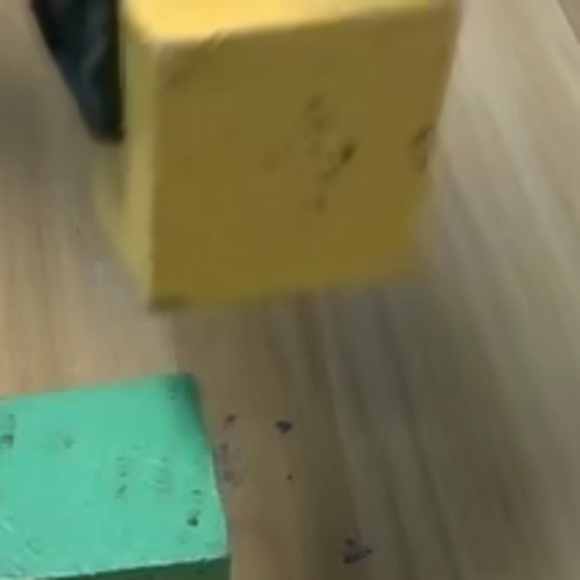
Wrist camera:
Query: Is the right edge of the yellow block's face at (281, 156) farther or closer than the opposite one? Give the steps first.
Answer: Normal (right, down, forward): x=0.31, y=0.47, z=-0.83
Result: Farther.
